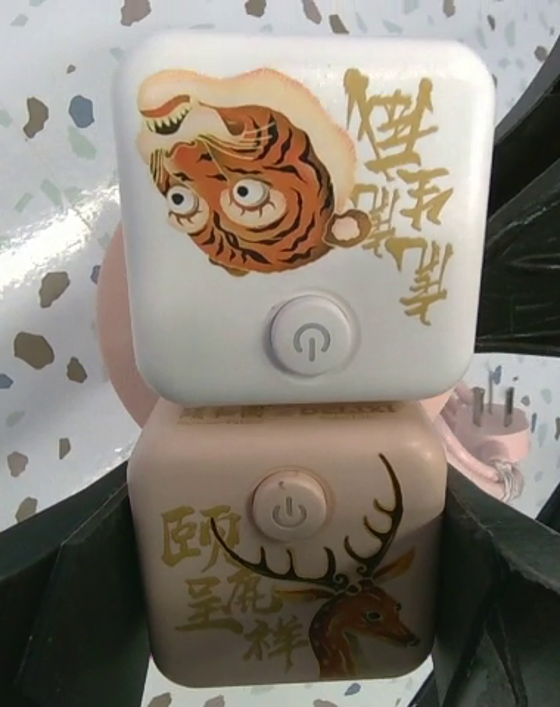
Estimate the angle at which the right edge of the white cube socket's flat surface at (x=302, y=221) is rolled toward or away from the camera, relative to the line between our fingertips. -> Away from the camera by 4 deg.
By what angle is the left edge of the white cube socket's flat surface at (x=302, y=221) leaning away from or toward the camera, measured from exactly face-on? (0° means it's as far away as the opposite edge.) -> Toward the camera by 3 deg.
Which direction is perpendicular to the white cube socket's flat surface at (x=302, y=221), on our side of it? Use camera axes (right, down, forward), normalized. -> [0.01, 0.26, -0.97]
